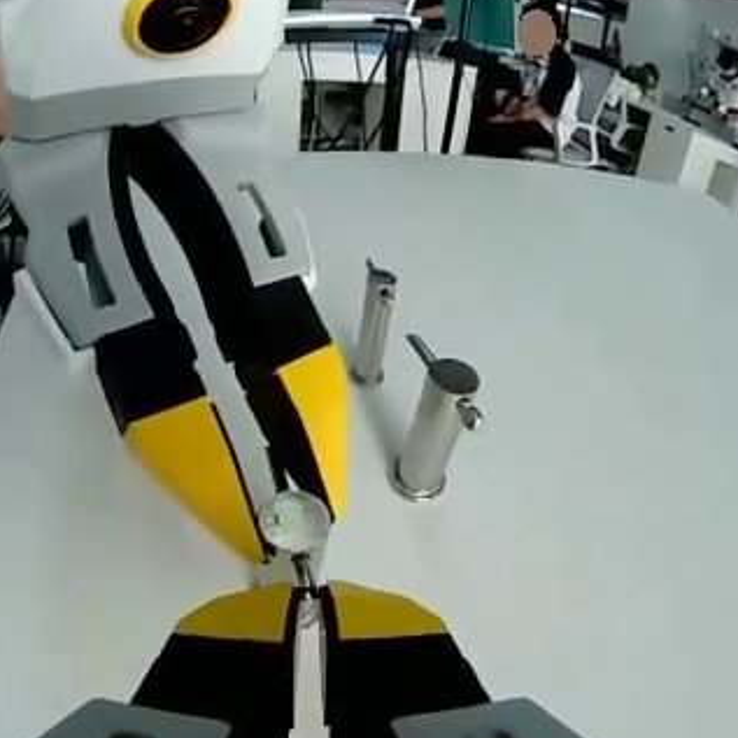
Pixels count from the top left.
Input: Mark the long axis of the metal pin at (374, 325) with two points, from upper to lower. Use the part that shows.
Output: (384, 263) and (364, 386)
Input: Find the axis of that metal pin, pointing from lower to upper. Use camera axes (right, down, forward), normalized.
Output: (0.13, -0.74, -0.66)
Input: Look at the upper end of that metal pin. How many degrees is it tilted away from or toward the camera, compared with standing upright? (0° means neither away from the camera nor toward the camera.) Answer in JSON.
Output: {"direction": "none", "degrees": 0}
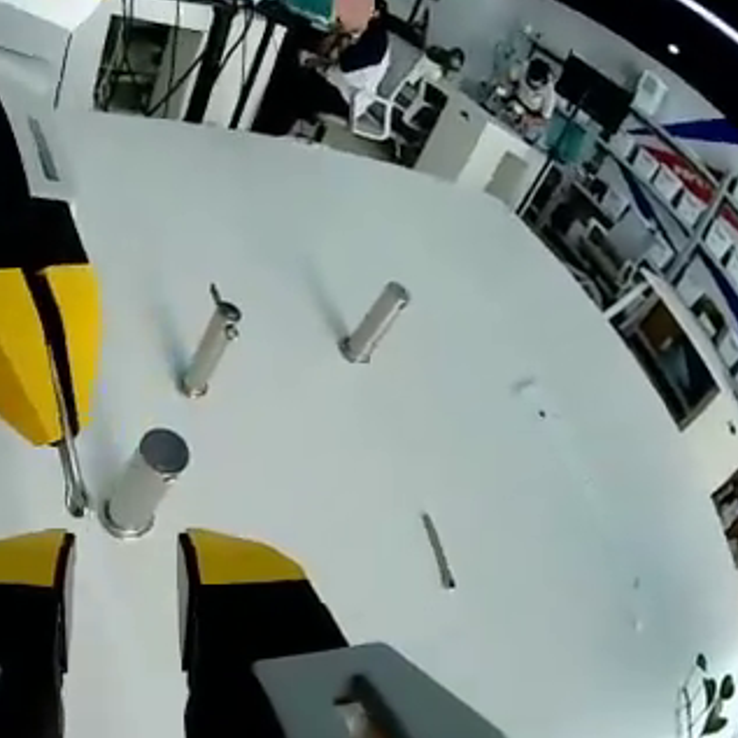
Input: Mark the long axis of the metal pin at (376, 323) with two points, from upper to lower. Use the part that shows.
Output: (402, 287) and (348, 359)
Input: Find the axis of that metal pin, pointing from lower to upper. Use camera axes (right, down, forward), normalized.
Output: (0.56, -0.63, -0.53)
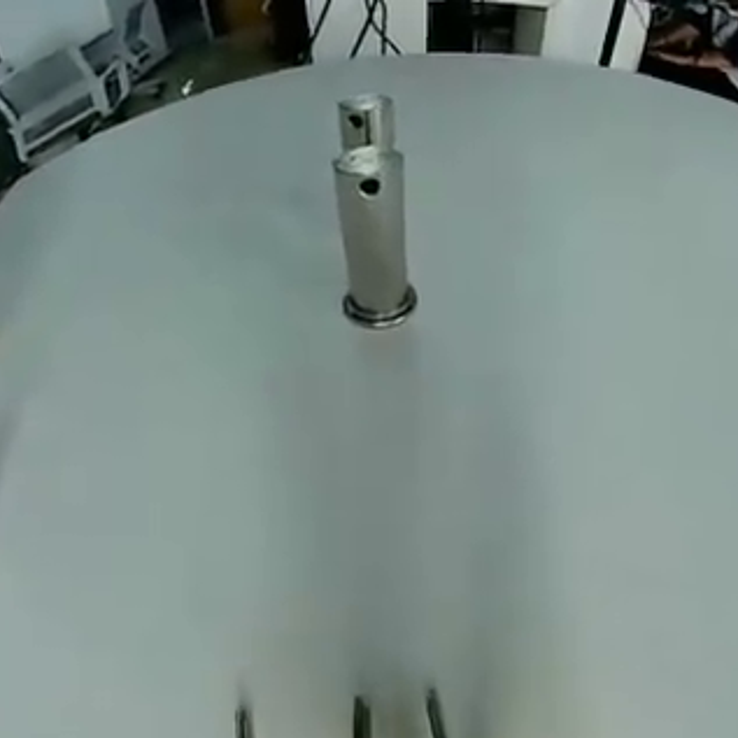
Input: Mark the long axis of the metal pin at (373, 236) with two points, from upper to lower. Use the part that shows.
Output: (366, 146) and (381, 327)
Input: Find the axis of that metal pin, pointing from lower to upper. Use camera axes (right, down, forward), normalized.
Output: (-0.09, -0.61, -0.78)
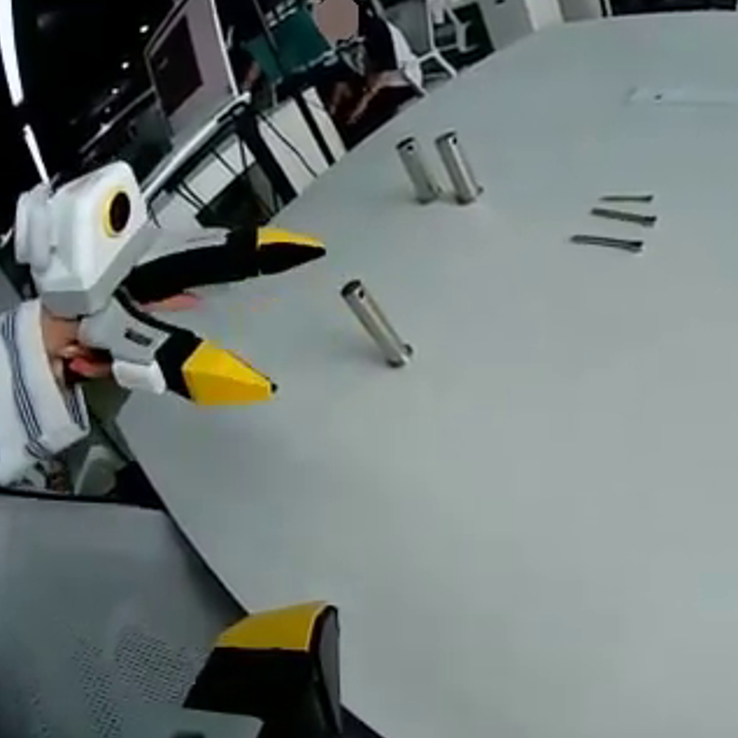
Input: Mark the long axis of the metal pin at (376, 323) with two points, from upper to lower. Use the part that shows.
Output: (347, 283) and (405, 363)
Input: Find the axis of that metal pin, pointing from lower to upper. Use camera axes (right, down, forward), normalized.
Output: (-0.53, -0.61, -0.58)
